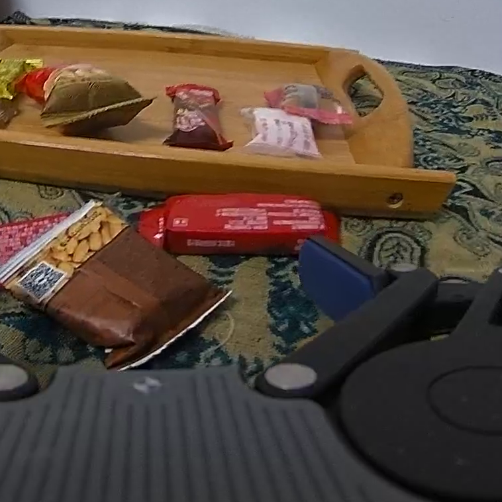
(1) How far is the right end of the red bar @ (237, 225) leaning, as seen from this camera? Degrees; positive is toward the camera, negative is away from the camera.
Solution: -3
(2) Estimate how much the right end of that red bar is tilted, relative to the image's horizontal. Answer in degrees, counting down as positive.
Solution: -1
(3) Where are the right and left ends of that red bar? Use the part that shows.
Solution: (340, 221) and (133, 226)
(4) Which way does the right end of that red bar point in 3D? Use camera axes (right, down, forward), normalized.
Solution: x=1.00, y=-0.02, z=0.08
